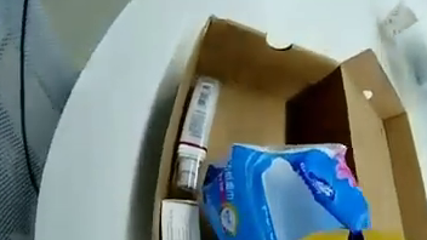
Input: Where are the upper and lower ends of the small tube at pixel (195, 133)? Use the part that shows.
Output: (210, 78) and (184, 189)
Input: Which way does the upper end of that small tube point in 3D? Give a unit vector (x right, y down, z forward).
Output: (0.22, -0.86, 0.46)
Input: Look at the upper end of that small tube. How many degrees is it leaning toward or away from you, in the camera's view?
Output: 25 deg away from me
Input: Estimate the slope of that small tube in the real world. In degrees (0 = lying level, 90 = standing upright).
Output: 3 deg
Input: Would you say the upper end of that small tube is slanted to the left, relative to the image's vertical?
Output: No
